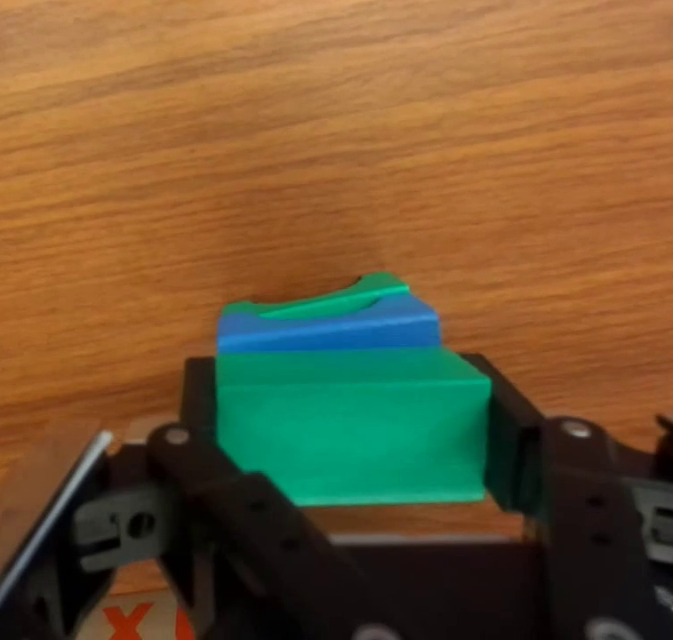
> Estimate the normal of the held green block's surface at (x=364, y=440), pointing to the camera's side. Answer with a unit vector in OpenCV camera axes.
x=0.13, y=0.19, z=-0.97
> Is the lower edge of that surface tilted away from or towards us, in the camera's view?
away
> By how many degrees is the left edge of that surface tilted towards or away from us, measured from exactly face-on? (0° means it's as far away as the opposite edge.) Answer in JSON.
{"direction": "towards", "degrees": 10}
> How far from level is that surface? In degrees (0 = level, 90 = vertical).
2°
